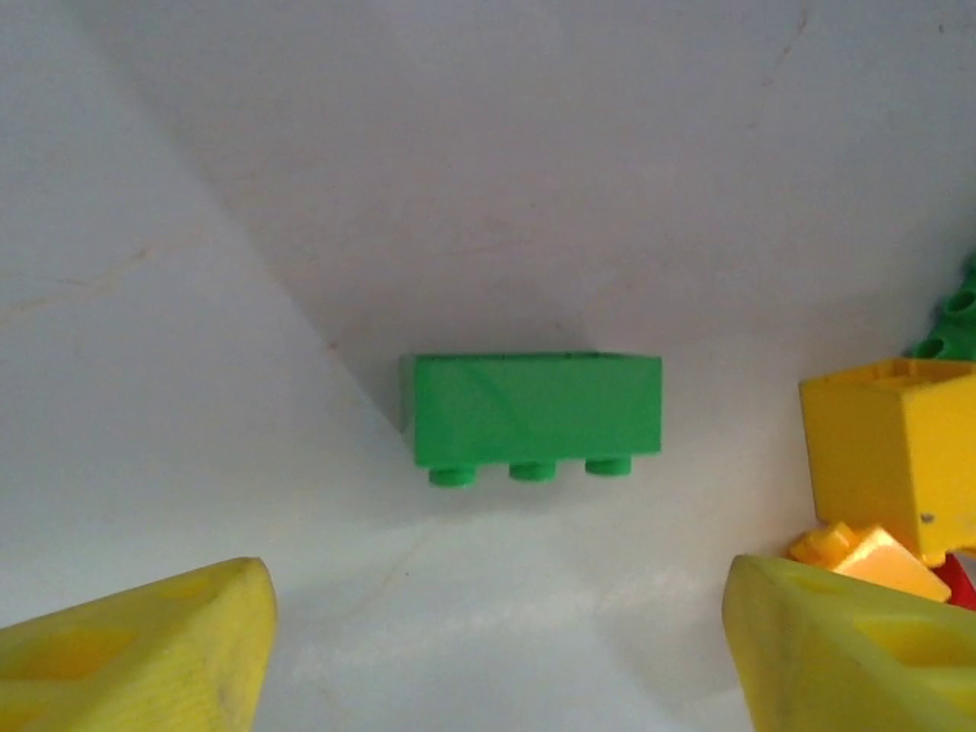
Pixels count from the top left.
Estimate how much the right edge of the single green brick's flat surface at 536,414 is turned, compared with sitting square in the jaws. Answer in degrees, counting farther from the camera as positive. 13
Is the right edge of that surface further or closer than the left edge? further
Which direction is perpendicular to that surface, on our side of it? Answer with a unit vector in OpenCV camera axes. x=0.21, y=0.06, z=-0.98
